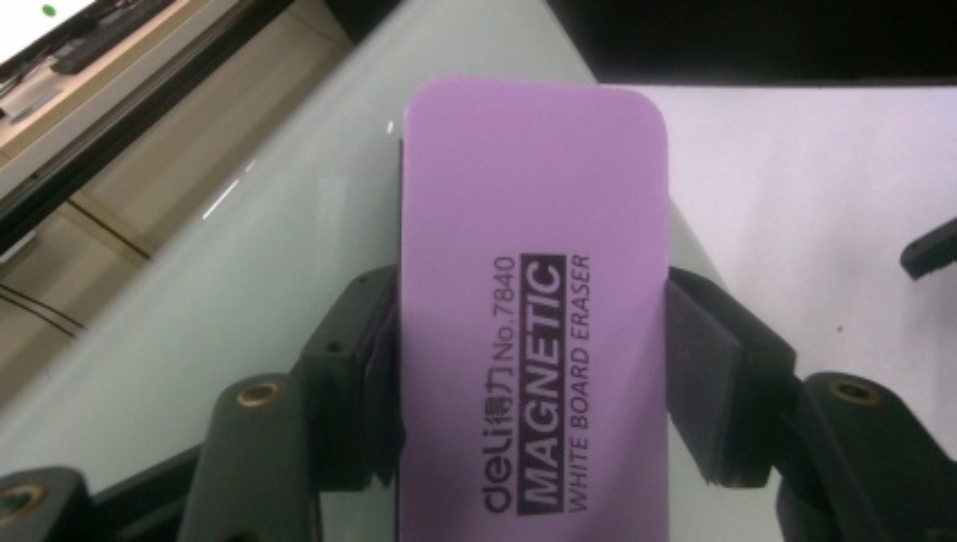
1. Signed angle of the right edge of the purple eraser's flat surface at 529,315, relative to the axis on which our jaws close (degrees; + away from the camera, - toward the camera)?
7
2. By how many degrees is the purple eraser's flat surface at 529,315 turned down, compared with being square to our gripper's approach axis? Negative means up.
-22
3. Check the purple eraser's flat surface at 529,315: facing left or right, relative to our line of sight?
Right
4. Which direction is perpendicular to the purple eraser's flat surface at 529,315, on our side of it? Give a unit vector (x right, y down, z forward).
[0.12, -0.06, -0.99]
